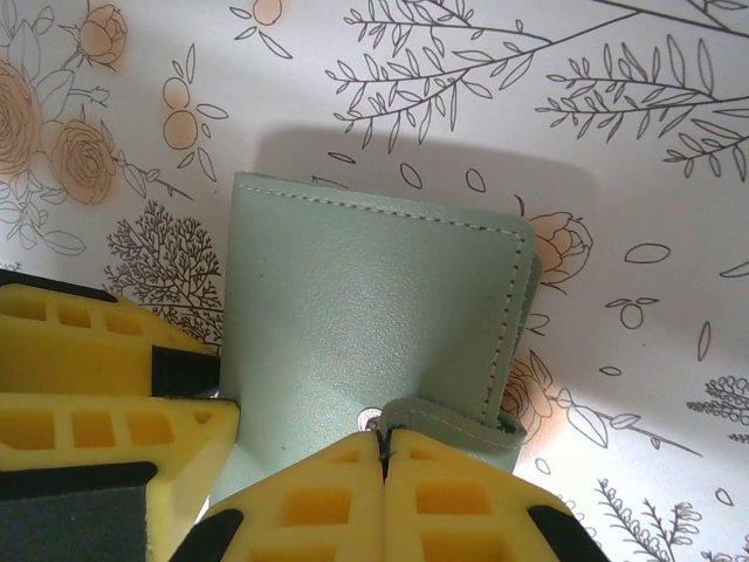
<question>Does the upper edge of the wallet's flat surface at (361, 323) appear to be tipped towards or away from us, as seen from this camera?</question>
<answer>Towards us</answer>
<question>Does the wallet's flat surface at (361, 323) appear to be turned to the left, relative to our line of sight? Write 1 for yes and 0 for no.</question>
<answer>1</answer>
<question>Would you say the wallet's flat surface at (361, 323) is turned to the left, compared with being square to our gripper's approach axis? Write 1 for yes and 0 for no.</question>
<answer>1</answer>
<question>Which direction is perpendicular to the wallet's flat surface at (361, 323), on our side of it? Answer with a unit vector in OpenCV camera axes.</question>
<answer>x=-0.40, y=0.14, z=-0.91</answer>
